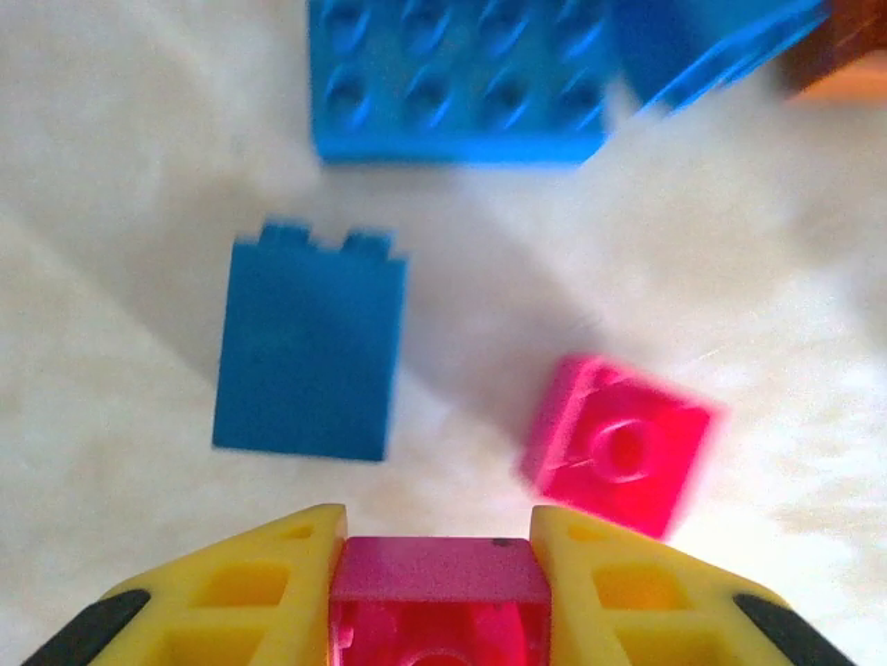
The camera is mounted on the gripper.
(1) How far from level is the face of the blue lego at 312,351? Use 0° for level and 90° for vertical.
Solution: 2 deg
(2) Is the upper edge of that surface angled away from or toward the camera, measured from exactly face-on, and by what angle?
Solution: toward by 3 deg
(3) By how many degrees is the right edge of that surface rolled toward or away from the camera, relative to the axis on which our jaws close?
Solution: away by 4 deg
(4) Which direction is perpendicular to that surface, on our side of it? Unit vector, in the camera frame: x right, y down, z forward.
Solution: x=0.08, y=0.01, z=-1.00
